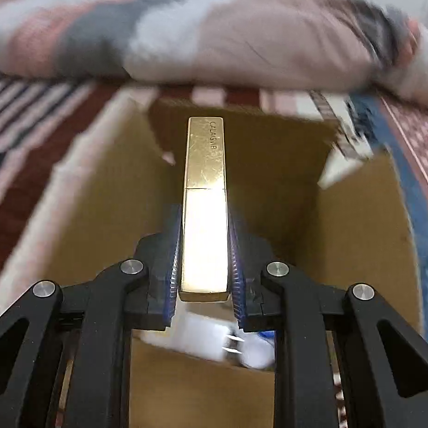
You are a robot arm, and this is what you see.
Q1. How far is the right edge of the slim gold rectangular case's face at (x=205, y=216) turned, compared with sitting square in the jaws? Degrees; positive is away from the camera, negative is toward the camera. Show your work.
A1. Normal (right, down, forward): x=0.00, y=-0.57, z=-0.82
Line between the fingertips: x=1.00, y=0.00, z=0.06
Result: -2

